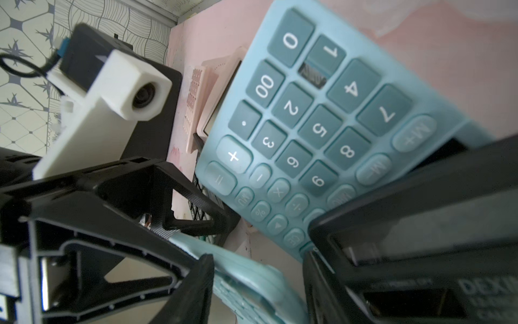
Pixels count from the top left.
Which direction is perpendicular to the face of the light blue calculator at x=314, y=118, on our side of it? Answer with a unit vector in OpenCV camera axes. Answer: x=-0.32, y=0.39, z=-0.86
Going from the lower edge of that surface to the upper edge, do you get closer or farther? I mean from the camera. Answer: closer
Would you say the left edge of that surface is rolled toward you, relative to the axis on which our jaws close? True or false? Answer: false
